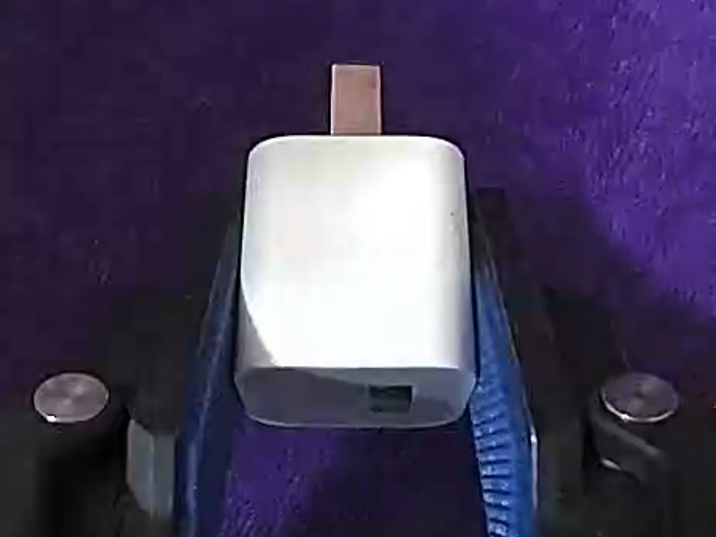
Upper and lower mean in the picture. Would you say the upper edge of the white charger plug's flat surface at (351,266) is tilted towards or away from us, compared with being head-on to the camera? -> away
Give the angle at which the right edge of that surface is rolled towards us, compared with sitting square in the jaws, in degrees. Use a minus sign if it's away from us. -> 6
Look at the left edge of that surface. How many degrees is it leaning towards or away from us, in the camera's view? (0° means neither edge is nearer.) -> 6° away
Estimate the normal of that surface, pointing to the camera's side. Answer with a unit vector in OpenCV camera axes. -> x=-0.10, y=-0.32, z=-0.94
